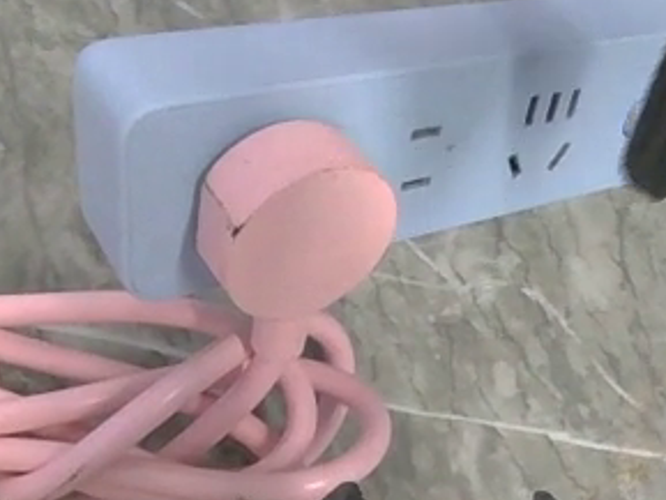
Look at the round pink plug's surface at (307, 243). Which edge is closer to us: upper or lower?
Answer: Upper
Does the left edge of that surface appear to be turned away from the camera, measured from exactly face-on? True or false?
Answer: False
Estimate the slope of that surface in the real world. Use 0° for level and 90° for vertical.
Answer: 56 deg
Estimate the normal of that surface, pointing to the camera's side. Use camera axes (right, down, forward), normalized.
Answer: x=0.45, y=0.53, z=-0.72
